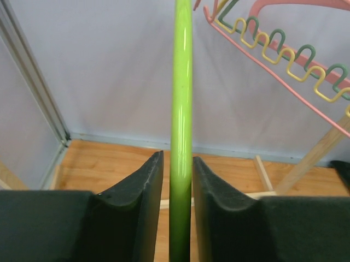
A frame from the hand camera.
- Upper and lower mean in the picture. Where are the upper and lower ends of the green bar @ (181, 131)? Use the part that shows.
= (183, 0) and (179, 261)
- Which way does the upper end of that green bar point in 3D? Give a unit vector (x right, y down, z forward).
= (0.02, -0.95, 0.32)
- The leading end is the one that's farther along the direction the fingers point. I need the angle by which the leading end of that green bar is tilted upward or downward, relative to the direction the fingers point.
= 22° upward.
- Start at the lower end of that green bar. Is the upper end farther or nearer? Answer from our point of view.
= Farther.
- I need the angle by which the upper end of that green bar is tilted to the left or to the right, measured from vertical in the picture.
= 1° to the right.
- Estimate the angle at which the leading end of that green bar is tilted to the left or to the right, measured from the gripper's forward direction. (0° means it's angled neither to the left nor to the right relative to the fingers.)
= 0°.
